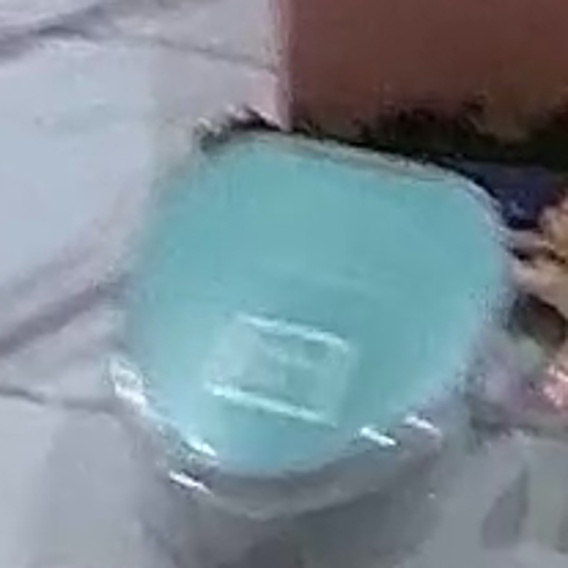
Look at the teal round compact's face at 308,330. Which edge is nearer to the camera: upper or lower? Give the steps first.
Normal (right, down, forward): [0.04, -0.70, -0.71]
Result: the lower edge
